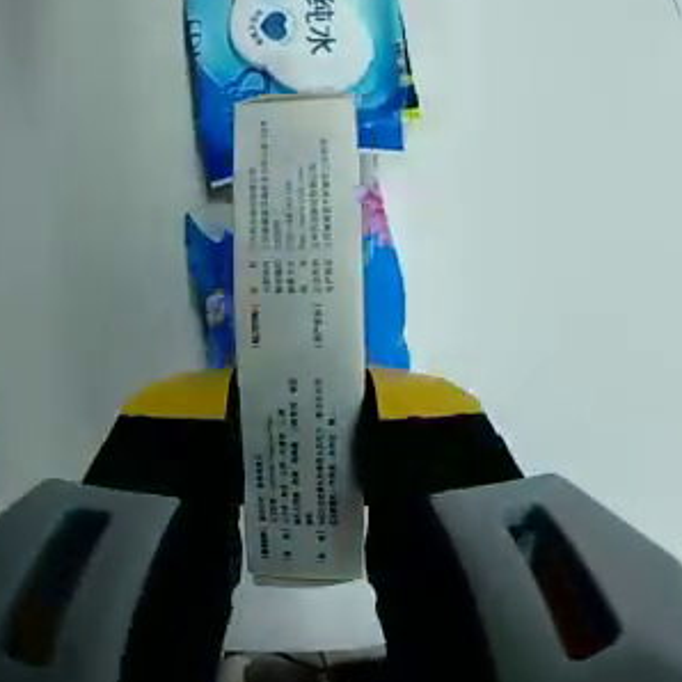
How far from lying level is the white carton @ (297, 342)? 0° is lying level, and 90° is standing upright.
7°
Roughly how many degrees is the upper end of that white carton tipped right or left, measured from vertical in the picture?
Left by 1°
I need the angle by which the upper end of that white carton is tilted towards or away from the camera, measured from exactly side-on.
Towards by 9°
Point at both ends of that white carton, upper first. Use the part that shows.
(294, 97) and (300, 583)
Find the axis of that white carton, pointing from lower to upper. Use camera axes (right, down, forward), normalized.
x=-0.02, y=-0.99, z=-0.11
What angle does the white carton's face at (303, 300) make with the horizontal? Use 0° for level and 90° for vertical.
8°
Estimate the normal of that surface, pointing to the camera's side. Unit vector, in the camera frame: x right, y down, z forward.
x=-0.02, y=0.11, z=-0.99
